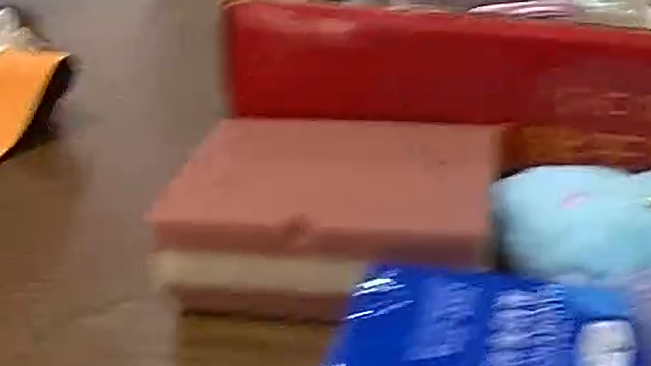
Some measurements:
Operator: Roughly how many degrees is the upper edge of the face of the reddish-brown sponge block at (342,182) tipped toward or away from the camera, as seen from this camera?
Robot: away by 61 degrees
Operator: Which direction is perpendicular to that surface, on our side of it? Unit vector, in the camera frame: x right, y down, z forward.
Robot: x=-0.05, y=-0.87, z=-0.48
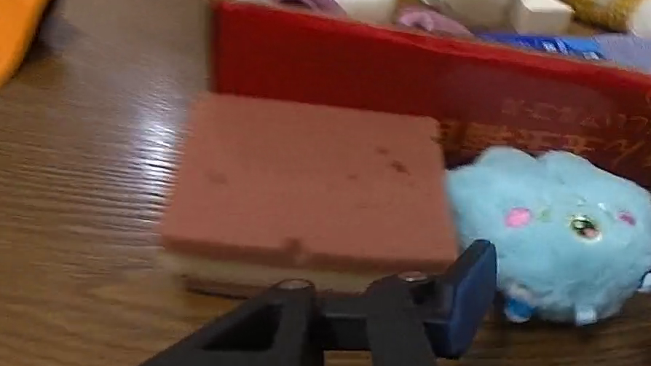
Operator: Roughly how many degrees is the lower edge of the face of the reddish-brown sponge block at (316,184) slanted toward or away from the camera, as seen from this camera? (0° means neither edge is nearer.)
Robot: toward by 41 degrees
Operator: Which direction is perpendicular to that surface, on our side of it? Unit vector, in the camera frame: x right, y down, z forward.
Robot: x=0.08, y=-0.66, z=-0.75
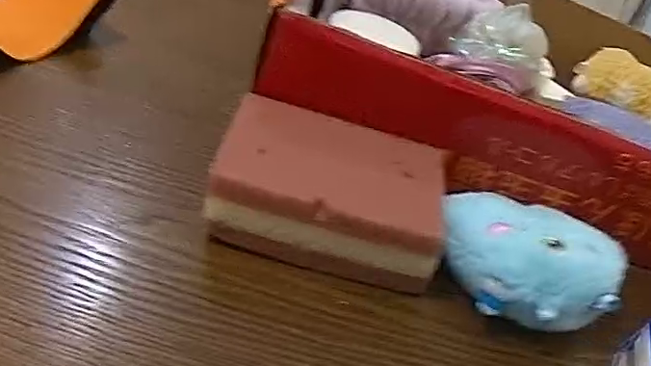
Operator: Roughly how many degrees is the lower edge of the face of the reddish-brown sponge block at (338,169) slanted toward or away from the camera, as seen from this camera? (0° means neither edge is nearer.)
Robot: toward by 55 degrees
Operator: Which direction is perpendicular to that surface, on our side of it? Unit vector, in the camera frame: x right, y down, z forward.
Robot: x=0.25, y=-0.78, z=-0.57
